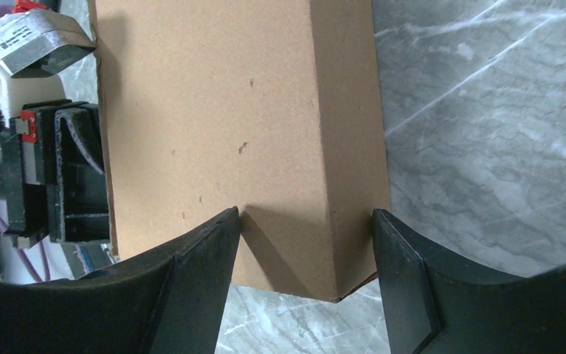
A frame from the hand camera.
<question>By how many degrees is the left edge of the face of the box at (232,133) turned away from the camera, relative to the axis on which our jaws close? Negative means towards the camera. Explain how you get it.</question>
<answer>Normal (right, down, forward): [-0.65, 0.06, -0.75]
Line between the fingertips: [0.99, 0.00, -0.12]
Result: 34</answer>
